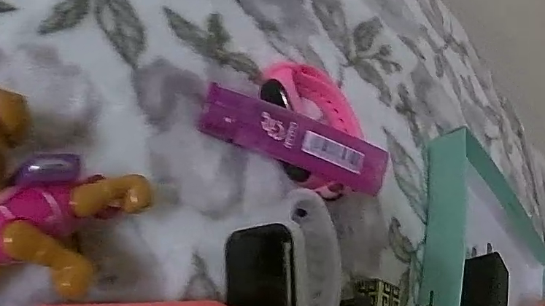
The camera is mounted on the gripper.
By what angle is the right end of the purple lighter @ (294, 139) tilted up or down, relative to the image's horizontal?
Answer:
down by 22°
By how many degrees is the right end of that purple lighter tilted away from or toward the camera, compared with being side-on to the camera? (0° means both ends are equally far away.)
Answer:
away from the camera by 11°
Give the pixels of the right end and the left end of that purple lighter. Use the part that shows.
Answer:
(383, 179) and (203, 104)
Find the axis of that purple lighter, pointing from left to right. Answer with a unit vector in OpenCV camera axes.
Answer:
(0.93, 0.34, 0.15)
